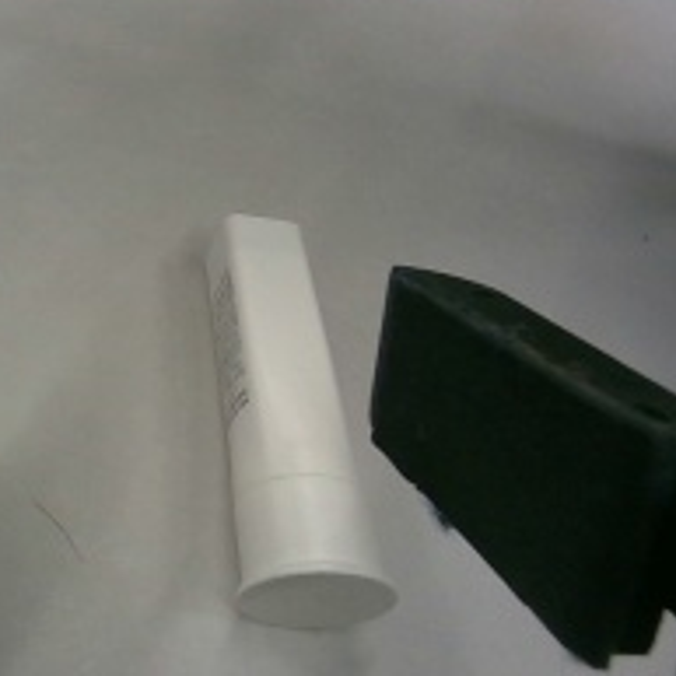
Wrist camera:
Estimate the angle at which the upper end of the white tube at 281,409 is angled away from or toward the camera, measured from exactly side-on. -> 37 degrees away from the camera
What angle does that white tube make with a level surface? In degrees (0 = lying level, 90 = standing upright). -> 3 degrees
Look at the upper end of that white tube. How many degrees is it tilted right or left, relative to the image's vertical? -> 9 degrees left
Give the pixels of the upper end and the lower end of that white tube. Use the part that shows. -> 249,212 and 317,629
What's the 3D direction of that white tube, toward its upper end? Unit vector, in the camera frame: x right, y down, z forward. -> [-0.16, -0.77, 0.62]
